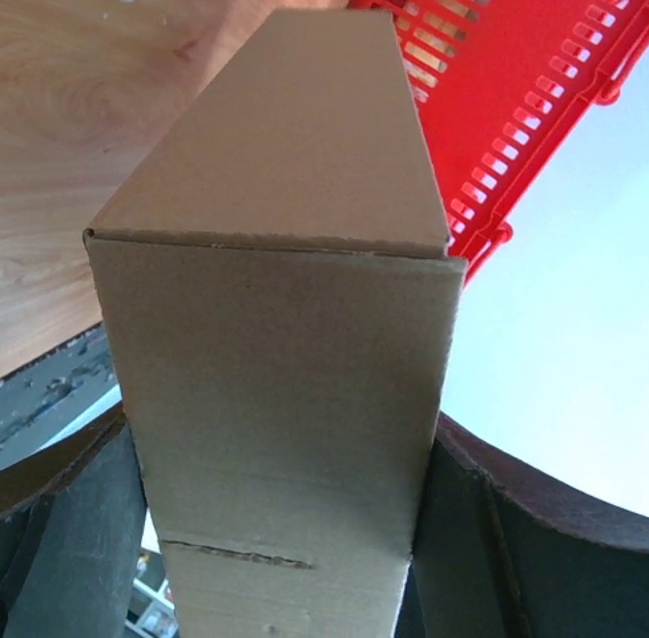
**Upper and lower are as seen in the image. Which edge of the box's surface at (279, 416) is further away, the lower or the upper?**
the lower edge

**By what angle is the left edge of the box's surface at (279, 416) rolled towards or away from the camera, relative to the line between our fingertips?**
6° away from the camera

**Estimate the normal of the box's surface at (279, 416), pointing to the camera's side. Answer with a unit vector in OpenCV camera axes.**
x=-0.04, y=0.60, z=-0.80

